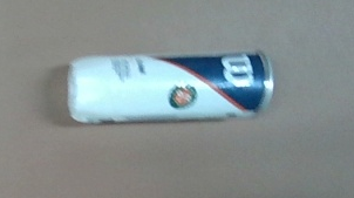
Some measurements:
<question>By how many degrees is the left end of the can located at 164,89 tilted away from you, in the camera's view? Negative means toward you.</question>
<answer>-17</answer>
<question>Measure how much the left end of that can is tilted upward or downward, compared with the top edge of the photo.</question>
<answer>0 degrees</answer>
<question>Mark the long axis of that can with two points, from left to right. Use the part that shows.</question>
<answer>68,90 and 273,88</answer>
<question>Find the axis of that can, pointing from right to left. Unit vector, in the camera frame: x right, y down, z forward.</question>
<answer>(-0.95, -0.03, -0.31)</answer>
